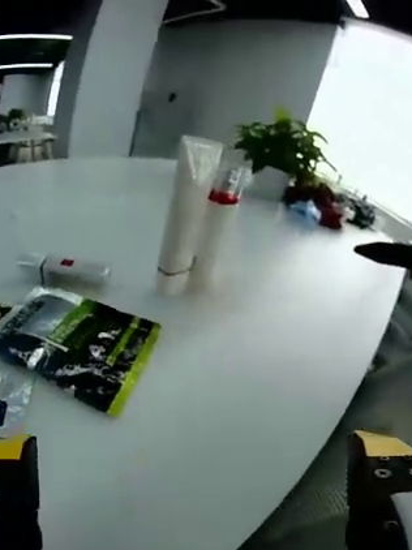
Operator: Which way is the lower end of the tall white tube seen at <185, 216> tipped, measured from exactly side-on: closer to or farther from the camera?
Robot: Farther
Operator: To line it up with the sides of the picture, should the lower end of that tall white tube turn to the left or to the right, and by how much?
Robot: Turn it 13 degrees right
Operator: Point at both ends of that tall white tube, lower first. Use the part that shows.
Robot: <168, 294> and <203, 139>
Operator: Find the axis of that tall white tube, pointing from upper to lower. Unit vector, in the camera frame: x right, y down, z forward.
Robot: (-0.25, 0.84, 0.47)
